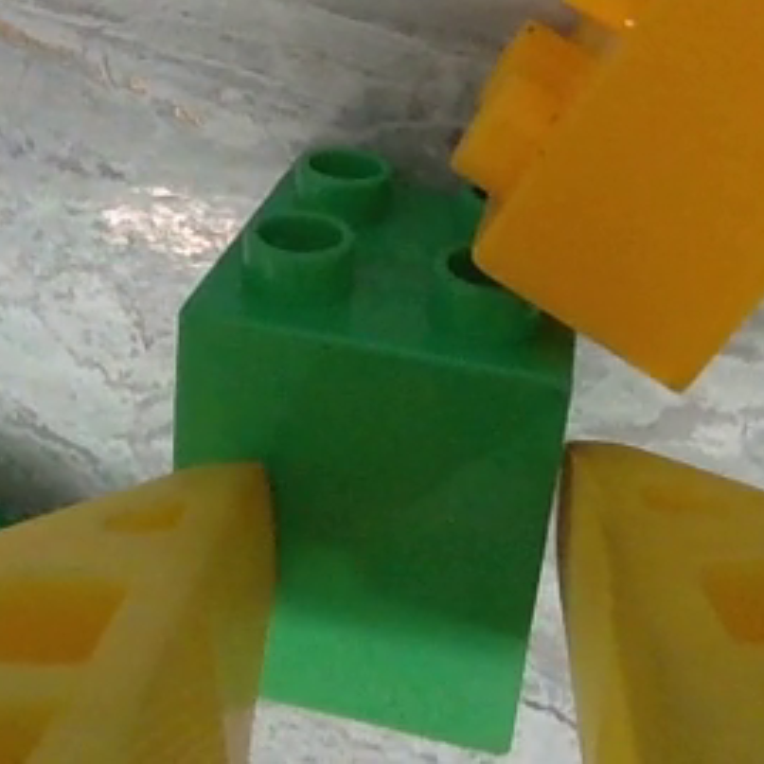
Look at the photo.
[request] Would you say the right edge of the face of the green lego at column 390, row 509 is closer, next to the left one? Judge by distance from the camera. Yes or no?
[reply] yes
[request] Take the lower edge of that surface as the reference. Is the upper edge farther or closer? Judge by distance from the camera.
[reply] closer
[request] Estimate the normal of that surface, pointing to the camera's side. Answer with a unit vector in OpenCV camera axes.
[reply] x=-0.17, y=0.54, z=-0.82
